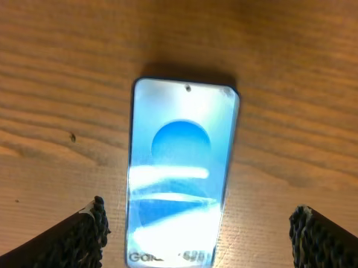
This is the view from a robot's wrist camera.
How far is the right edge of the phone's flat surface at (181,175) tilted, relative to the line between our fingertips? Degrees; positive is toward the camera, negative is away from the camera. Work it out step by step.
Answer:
Normal (right, down, forward): [-0.04, 0.22, -0.97]
Line between the fingertips: [1.00, 0.01, -0.09]
Result: -3
